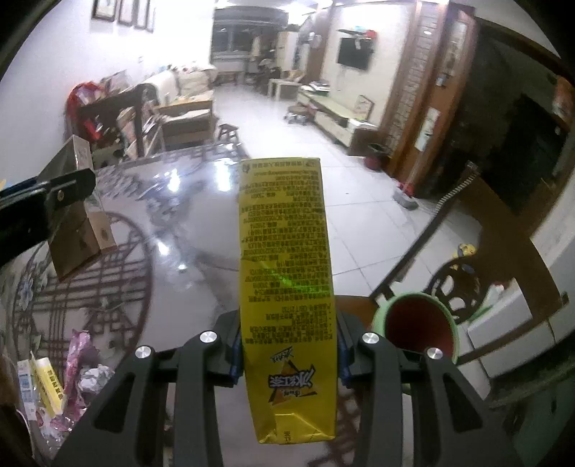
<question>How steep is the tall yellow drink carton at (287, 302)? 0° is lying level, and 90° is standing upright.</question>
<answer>28°.</answer>
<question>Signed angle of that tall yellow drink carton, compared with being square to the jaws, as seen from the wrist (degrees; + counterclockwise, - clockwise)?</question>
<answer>4</answer>
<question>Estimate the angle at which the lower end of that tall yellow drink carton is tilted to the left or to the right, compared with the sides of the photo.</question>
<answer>To the right by 3°.</answer>
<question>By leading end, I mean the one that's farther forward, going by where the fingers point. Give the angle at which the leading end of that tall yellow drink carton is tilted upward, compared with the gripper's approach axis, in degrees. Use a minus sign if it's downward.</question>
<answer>62</answer>
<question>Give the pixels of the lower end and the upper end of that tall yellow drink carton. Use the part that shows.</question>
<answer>(296, 444) and (280, 157)</answer>
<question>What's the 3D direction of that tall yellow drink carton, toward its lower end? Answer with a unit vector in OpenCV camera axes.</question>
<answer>[0.05, 0.96, -0.26]</answer>
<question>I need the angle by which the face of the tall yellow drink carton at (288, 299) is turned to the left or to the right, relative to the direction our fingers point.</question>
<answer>To the right by 1°.</answer>
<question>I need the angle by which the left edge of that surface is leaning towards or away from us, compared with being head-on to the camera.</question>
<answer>Towards us by 1°.</answer>
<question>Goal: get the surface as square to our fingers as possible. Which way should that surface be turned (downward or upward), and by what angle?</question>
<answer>Turn it downward by 28°.</answer>
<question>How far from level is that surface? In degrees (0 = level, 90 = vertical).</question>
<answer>30°.</answer>
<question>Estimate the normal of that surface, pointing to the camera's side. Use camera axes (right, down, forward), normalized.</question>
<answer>[0.01, -0.26, -0.97]</answer>
